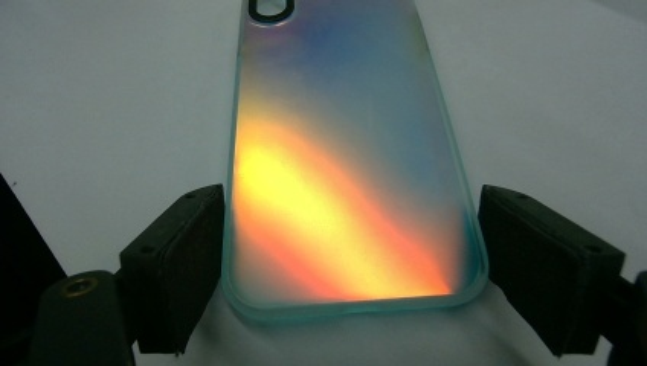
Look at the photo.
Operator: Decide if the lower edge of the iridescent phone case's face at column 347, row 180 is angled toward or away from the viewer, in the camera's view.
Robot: Toward.
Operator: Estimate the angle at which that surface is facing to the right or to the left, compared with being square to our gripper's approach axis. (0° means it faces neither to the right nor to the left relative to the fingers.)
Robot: Left by 4°.
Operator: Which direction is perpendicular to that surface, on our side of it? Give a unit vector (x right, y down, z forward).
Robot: (-0.04, -0.40, -0.92)
